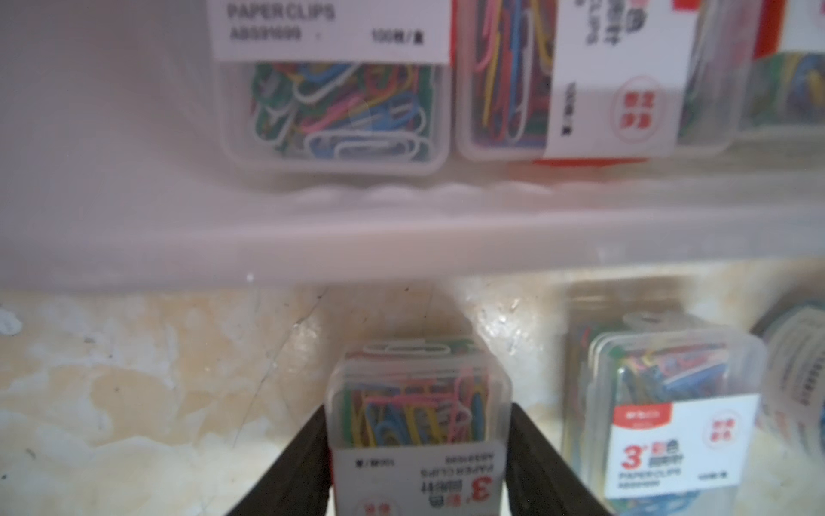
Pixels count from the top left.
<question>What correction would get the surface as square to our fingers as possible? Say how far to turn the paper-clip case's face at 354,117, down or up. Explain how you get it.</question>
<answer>Normal (right, down, forward): (0.04, 0.52, -0.85)
Fingers: (0.01, -0.46, 0.89)
Result: Turn it 4° up.</answer>
